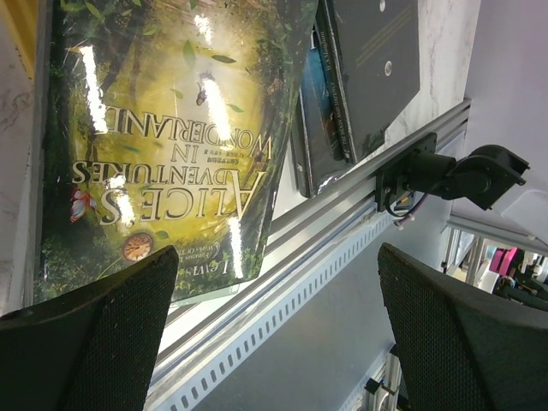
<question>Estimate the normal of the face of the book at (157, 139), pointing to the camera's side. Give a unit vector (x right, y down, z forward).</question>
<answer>(0.72, 0.30, -0.62)</answer>
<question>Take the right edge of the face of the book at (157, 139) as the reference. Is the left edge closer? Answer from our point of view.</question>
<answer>yes</answer>
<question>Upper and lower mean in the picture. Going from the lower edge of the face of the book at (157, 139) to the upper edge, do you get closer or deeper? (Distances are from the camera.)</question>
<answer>closer</answer>
